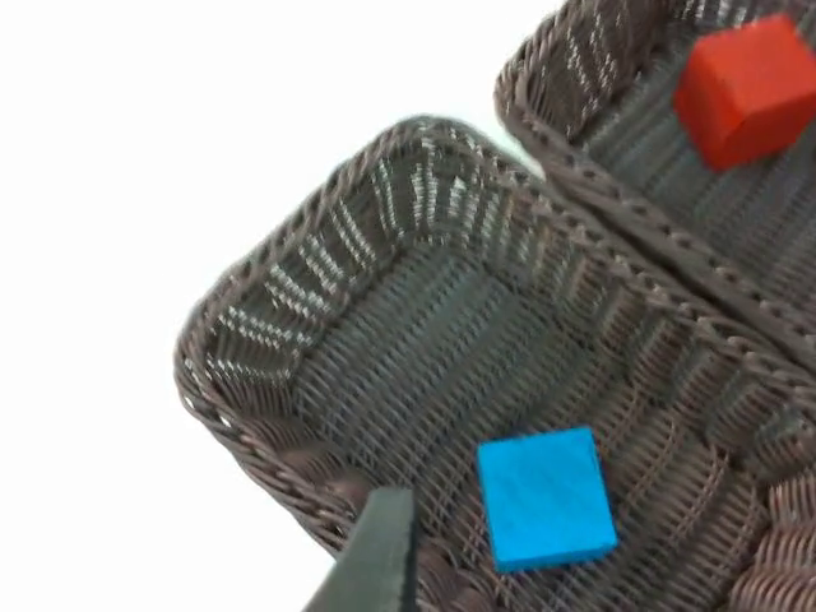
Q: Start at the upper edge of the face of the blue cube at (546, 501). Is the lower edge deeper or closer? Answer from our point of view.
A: Closer.
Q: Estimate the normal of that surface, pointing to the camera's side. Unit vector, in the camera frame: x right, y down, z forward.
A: x=-0.05, y=-0.38, z=-0.92
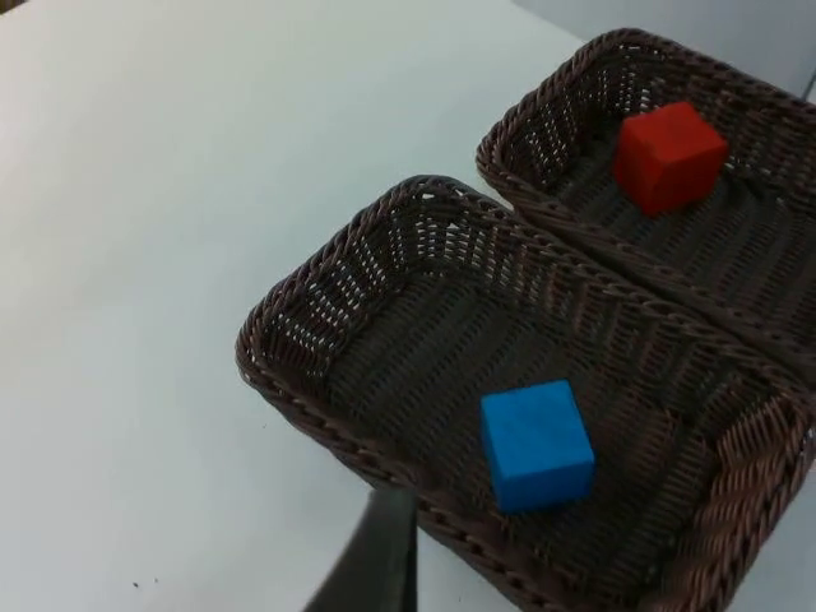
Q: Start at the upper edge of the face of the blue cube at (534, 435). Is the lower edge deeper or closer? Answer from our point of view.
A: Closer.
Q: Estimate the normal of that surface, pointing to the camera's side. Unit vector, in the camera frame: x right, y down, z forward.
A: x=-0.05, y=-0.57, z=-0.82
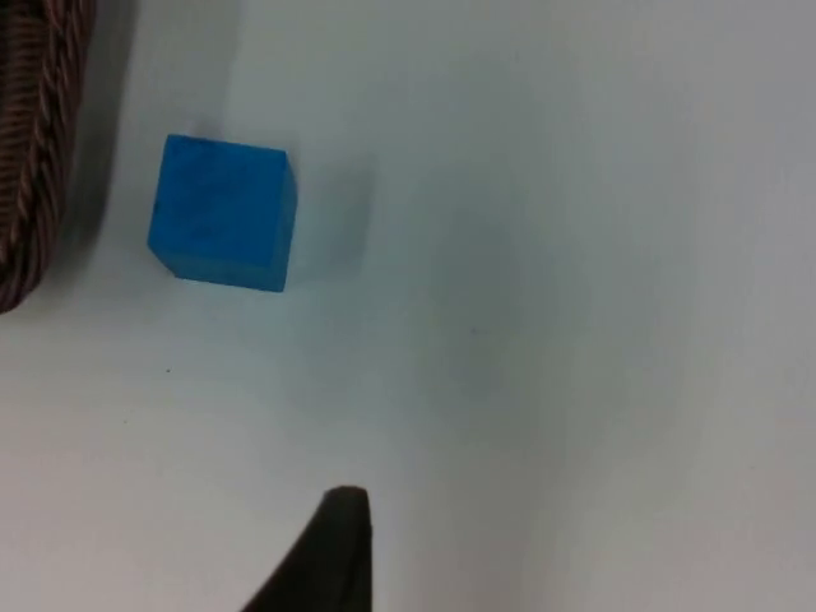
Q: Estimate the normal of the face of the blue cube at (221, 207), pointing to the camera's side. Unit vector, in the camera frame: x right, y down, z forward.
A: x=0.03, y=-0.27, z=-0.96
